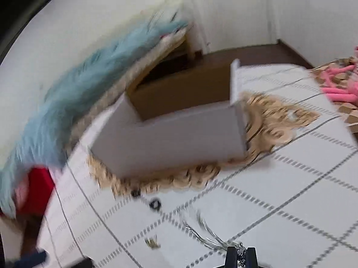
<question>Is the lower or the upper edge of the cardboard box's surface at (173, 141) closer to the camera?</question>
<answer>Upper.</answer>
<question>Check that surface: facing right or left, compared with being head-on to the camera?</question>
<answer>Left.</answer>
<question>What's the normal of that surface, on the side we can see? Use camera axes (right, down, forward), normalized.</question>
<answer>[-0.17, 0.65, -0.74]</answer>
